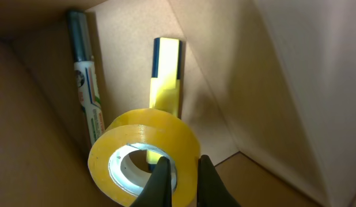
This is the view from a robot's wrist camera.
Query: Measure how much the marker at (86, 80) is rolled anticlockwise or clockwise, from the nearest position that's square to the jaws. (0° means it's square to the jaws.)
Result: anticlockwise by 8 deg
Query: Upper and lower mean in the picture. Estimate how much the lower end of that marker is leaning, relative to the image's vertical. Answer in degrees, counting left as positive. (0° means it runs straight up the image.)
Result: -10
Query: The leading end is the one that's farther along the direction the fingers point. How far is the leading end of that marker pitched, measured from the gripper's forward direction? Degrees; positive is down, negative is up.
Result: -73
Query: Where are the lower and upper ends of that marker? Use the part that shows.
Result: (97, 143) and (73, 10)
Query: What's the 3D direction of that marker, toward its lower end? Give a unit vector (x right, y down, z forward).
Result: [0.12, 0.98, 0.13]
